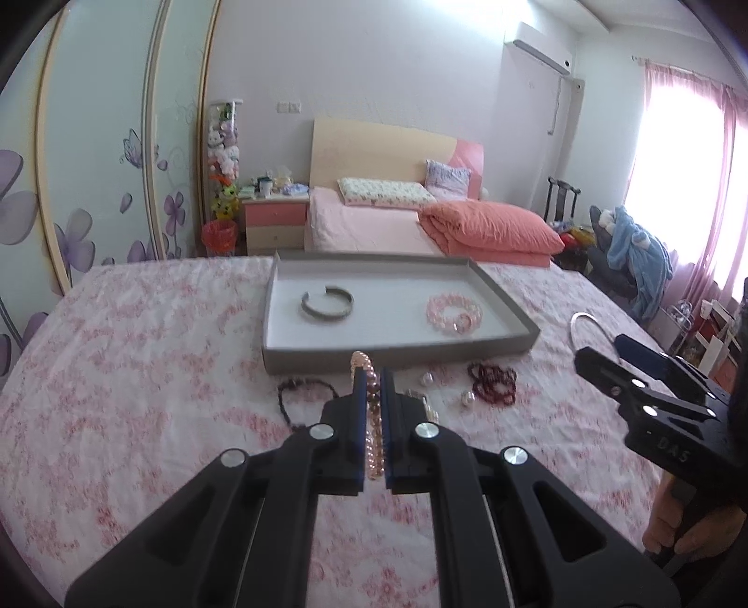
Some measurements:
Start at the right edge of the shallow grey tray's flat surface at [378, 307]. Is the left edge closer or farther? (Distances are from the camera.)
closer
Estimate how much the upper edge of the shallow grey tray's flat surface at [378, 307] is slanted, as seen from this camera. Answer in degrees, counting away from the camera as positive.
54
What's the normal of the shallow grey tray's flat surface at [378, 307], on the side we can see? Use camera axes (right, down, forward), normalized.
x=0.14, y=-0.81, z=-0.57
